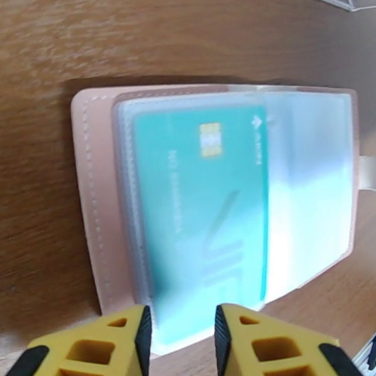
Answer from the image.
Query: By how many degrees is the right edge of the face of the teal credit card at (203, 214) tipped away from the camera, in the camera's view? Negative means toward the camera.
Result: 34
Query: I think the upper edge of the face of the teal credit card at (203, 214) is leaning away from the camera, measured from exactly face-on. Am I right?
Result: No
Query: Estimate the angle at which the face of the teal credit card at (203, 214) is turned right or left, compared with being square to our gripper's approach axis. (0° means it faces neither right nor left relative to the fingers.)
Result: Right by 32 degrees
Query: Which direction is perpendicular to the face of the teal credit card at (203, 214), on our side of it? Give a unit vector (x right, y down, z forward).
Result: x=0.50, y=0.16, z=-0.85
